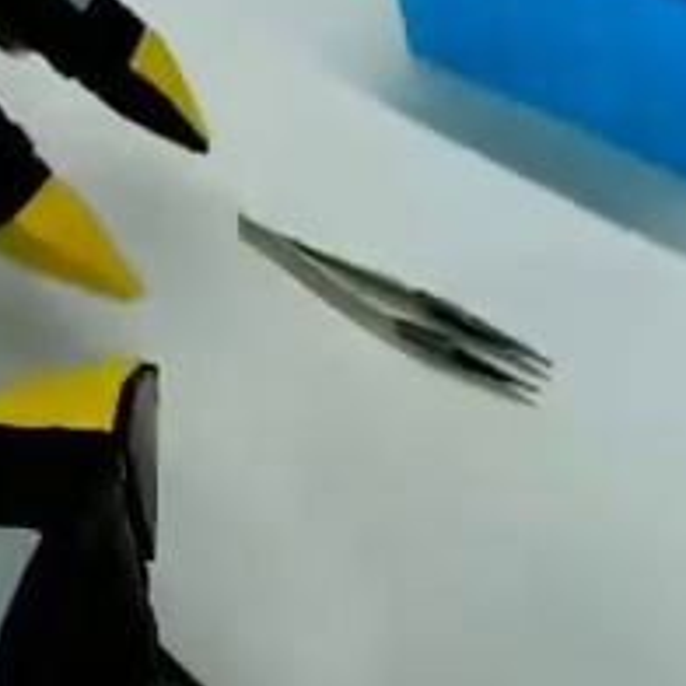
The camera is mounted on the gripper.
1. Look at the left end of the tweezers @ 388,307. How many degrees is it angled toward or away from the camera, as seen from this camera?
Away from the camera by 24 deg.
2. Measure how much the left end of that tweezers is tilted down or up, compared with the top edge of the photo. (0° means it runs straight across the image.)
Up by 26 deg.
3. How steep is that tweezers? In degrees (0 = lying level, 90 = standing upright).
1 deg.
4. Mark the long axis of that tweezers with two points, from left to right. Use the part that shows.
234,225 and 547,380
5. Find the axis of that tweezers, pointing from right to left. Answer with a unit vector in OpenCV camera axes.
[-0.79, -0.44, 0.42]
